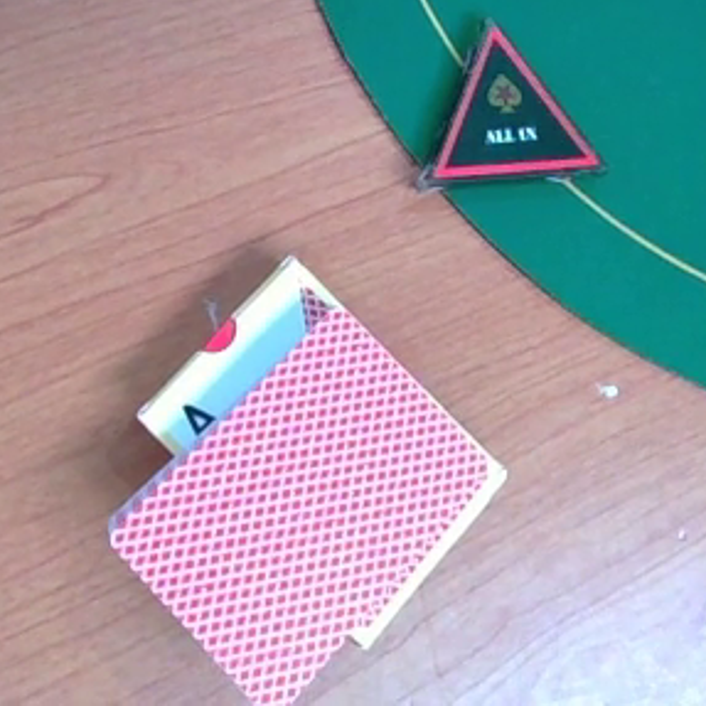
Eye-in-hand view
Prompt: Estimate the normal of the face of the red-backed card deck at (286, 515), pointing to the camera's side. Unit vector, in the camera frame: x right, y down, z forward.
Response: (0.29, -0.03, -0.96)

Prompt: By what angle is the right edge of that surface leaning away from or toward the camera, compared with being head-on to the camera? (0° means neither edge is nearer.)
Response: away by 13 deg

